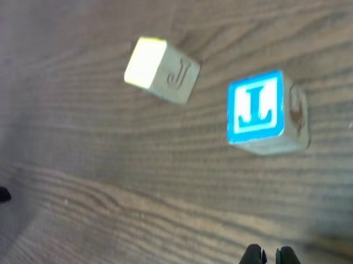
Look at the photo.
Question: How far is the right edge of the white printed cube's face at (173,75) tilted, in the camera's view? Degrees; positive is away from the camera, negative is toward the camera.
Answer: 34

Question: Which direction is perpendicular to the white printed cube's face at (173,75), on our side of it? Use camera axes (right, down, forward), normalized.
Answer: (0.56, 0.26, -0.79)

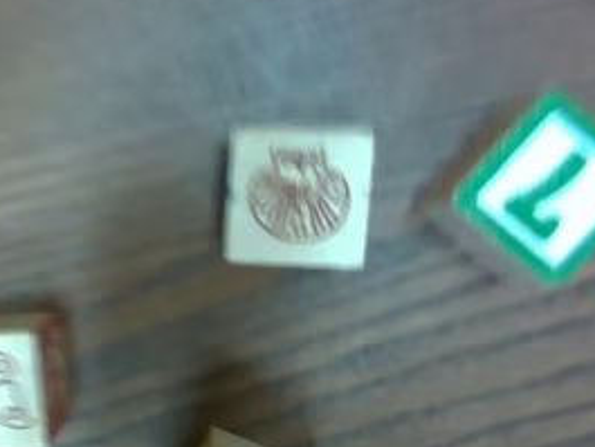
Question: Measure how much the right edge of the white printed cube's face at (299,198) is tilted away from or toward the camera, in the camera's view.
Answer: away from the camera by 6 degrees

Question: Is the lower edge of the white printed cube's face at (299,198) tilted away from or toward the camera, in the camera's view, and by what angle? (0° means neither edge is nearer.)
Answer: 0 degrees

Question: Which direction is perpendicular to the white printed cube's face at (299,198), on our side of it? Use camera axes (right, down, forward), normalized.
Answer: (0.11, 0.03, -0.99)

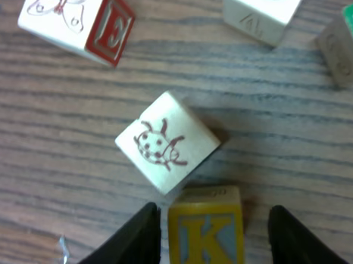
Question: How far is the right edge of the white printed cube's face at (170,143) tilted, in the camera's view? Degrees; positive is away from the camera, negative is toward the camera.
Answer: -14

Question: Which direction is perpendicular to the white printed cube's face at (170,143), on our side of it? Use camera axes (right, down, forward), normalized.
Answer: (-0.23, 0.00, -0.97)

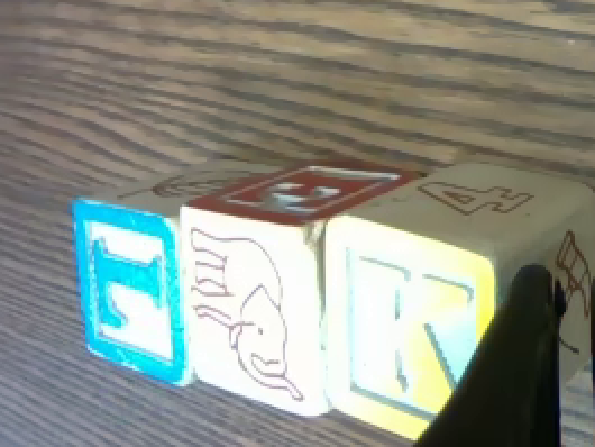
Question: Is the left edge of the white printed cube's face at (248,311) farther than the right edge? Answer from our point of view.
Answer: yes

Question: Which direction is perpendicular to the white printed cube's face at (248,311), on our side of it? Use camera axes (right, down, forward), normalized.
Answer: (-0.71, 0.27, -0.65)

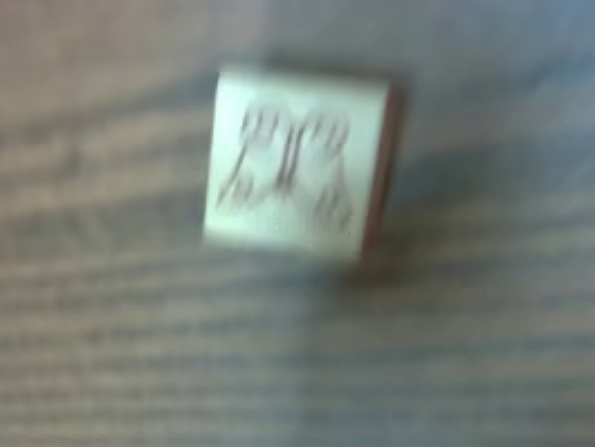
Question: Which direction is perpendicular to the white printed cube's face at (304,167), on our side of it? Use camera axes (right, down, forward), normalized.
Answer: (-0.18, 0.11, -0.98)

